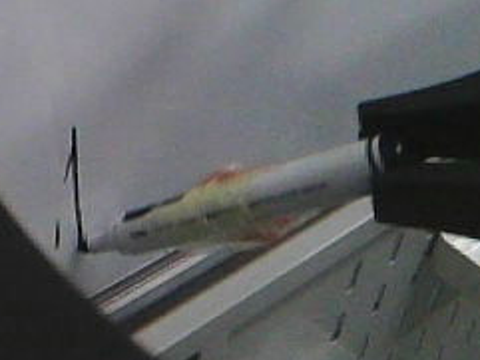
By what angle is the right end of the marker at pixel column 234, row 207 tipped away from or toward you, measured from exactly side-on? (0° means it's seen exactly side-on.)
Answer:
toward me by 40 degrees
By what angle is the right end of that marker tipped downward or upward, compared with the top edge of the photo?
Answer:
upward by 16 degrees
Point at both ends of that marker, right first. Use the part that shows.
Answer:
column 399, row 158 and column 81, row 252
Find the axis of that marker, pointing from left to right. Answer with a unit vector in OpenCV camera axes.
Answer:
(0.74, -0.28, -0.61)
